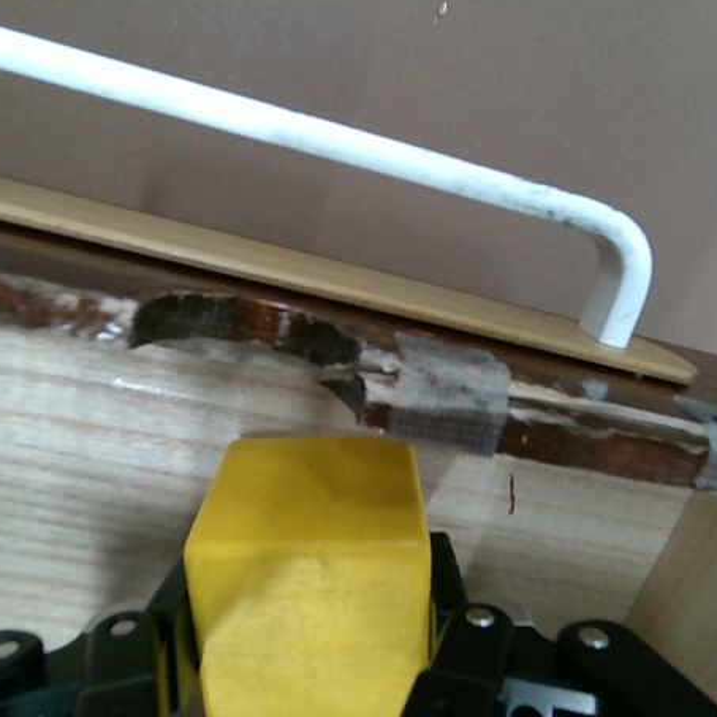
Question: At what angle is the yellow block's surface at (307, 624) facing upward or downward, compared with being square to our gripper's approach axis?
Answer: 9 degrees down

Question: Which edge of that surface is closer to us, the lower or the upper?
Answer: Upper

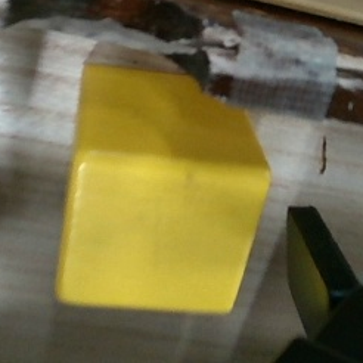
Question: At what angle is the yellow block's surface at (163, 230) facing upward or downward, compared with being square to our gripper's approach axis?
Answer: 15 degrees down

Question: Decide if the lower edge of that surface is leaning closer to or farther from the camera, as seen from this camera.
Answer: Farther

